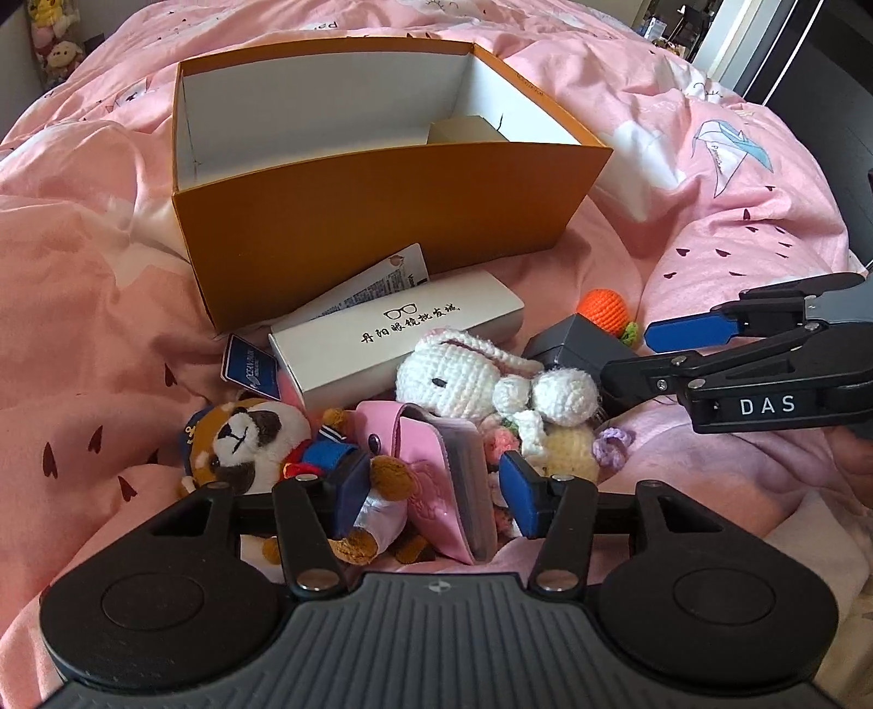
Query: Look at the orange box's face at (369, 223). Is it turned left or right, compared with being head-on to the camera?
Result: right
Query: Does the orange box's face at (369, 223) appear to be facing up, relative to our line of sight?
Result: no
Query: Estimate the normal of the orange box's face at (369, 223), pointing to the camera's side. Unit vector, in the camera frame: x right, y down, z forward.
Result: x=0.45, y=0.80, z=-0.39
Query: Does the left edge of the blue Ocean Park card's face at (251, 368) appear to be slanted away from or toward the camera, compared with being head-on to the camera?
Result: toward the camera
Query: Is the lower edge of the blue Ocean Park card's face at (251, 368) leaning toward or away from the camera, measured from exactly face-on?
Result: toward the camera
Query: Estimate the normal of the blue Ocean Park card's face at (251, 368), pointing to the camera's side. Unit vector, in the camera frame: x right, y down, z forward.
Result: x=0.56, y=-0.79, z=-0.25
